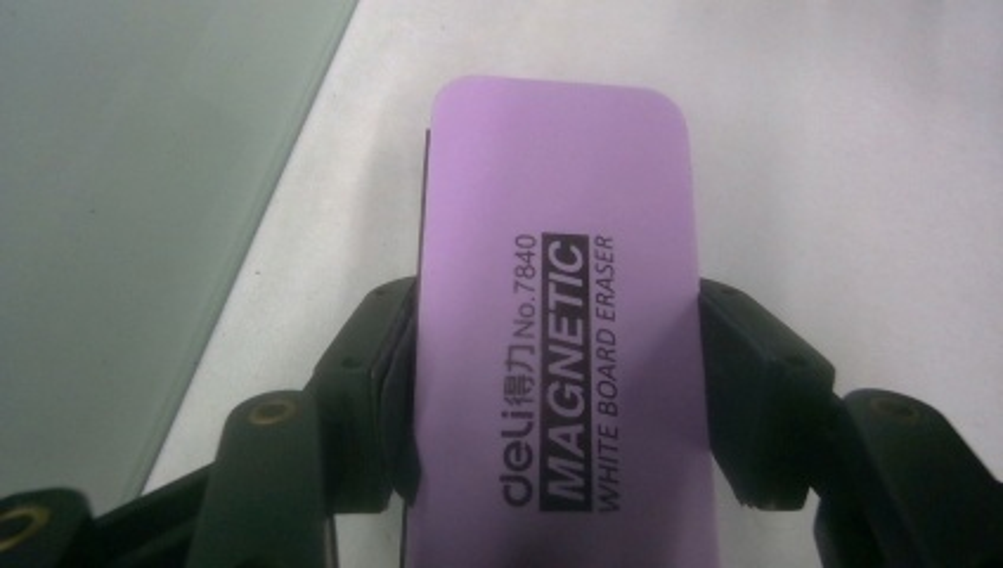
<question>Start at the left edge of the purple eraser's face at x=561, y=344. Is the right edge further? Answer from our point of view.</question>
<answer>Yes</answer>
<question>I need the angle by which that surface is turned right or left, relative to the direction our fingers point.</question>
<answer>6 degrees right</answer>
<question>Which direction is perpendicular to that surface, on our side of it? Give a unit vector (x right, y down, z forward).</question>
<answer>(0.09, -0.23, -0.97)</answer>
